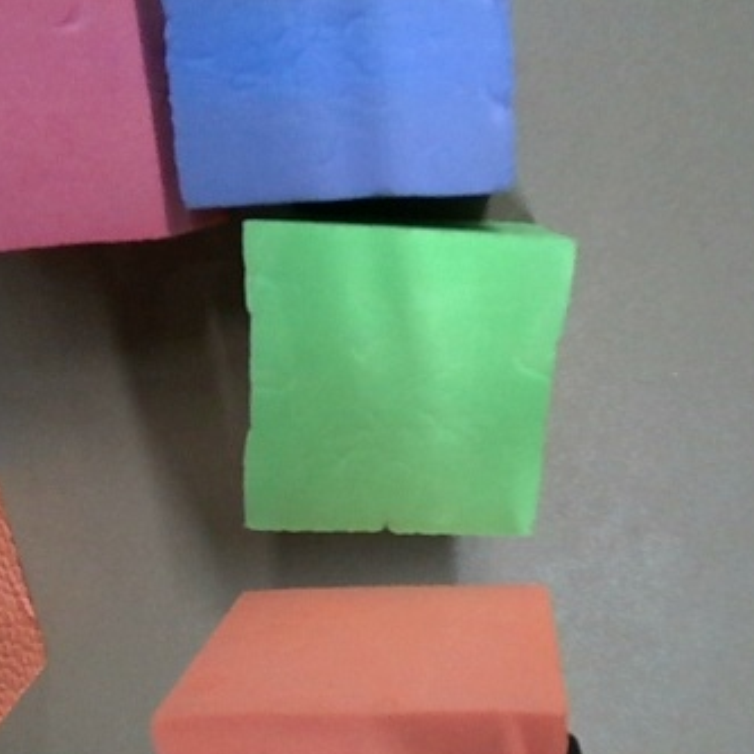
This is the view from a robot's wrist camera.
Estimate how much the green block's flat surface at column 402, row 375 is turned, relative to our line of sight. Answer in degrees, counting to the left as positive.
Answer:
0
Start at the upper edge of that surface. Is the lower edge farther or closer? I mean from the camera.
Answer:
farther
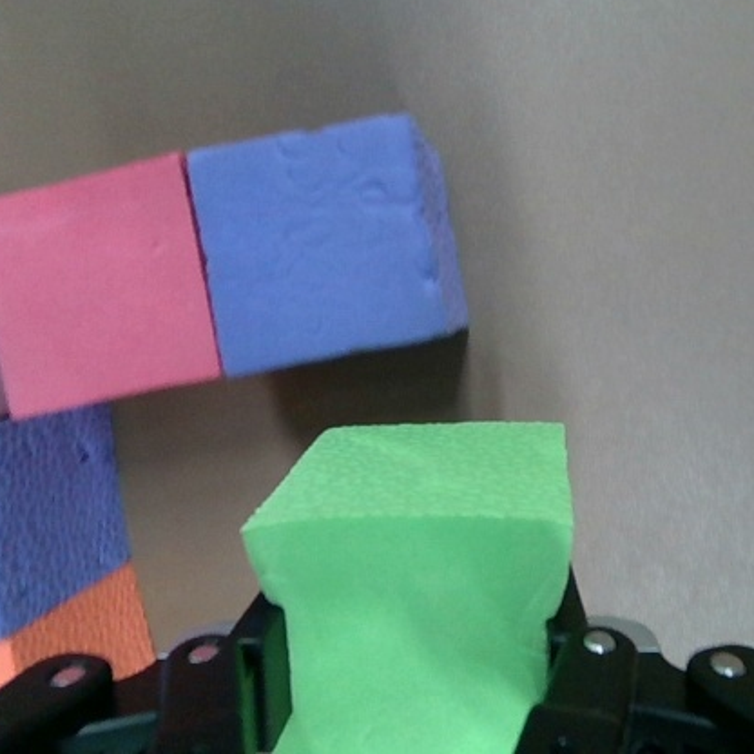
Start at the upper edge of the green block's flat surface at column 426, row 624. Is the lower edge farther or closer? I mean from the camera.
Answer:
farther
